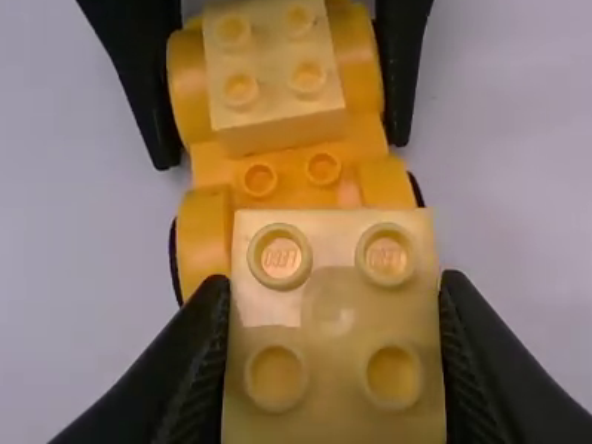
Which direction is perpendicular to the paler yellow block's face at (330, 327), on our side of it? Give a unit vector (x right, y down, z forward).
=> (-0.08, -0.14, -0.99)
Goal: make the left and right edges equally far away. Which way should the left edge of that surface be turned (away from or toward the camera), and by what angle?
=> Turn it toward the camera by 2 degrees.
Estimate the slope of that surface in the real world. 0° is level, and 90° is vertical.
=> 6 degrees.
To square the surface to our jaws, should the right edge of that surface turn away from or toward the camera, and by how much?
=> 0 degrees.
